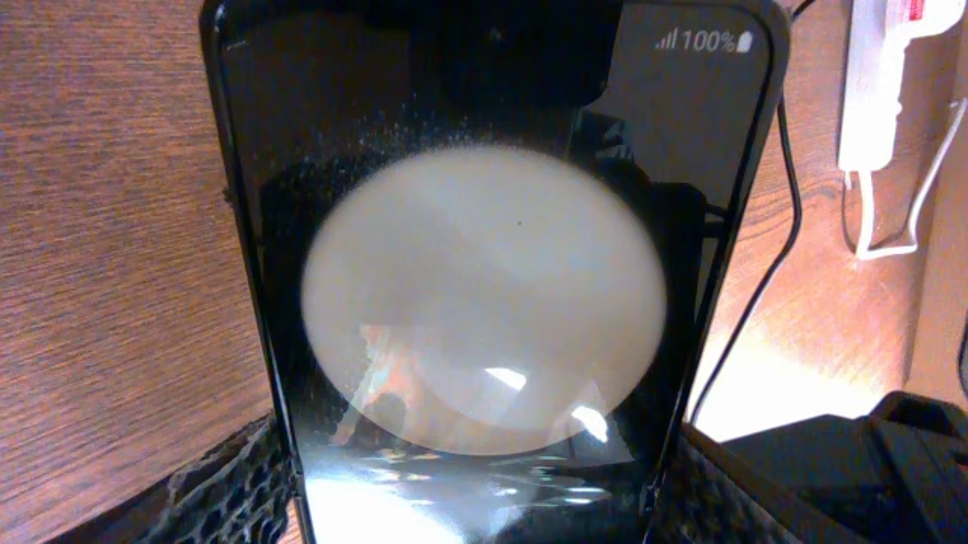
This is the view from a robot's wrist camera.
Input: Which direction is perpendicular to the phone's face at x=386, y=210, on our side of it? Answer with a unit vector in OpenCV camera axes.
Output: [-0.01, 0.39, -0.92]
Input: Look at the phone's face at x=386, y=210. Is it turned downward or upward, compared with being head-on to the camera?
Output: Down.
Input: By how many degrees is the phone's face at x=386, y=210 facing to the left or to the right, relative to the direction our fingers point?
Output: 0°.
